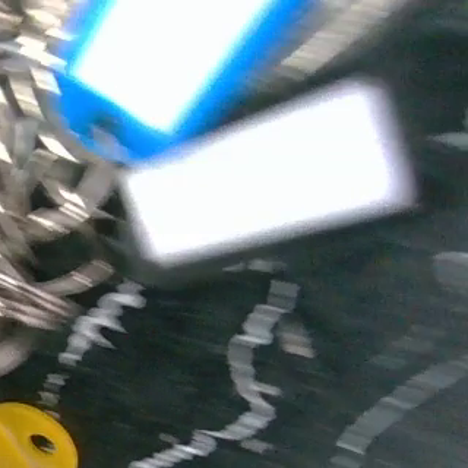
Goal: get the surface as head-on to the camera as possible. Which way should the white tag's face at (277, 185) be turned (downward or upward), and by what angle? turn it 16° upward
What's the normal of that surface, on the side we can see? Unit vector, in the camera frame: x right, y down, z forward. [-0.15, 0.33, -0.93]
